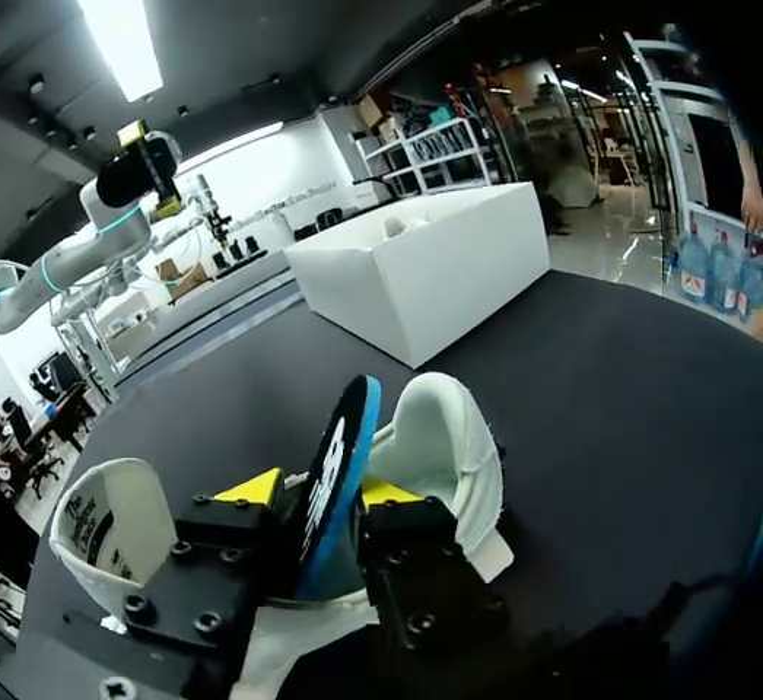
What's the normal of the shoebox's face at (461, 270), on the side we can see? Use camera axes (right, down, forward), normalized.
x=0.51, y=0.34, z=-0.79
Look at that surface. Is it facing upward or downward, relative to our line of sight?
downward
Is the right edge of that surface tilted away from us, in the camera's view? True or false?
true
